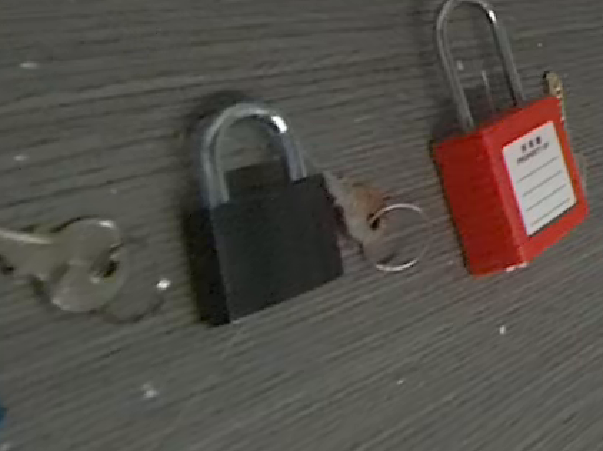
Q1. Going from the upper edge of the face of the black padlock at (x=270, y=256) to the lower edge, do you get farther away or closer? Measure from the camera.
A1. Closer

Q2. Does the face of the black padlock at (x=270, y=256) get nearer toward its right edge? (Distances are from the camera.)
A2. Nope

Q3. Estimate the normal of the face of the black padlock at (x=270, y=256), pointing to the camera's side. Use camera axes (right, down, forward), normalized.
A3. x=0.64, y=-0.16, z=-0.75

